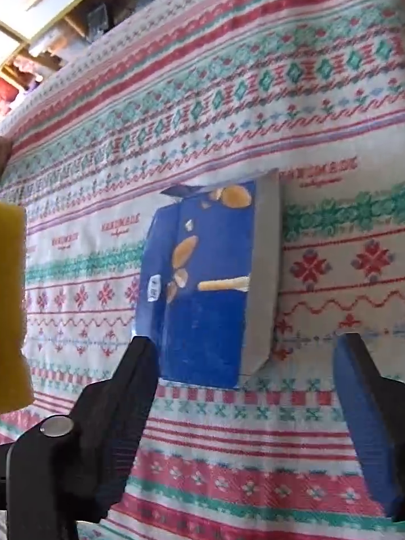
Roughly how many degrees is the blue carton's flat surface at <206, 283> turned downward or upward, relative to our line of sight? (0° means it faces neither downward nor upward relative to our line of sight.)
18 degrees up
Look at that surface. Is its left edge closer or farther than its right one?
farther
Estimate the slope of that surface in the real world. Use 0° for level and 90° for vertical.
1 degree
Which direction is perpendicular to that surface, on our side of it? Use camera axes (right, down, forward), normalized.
x=-0.62, y=-0.26, z=-0.74
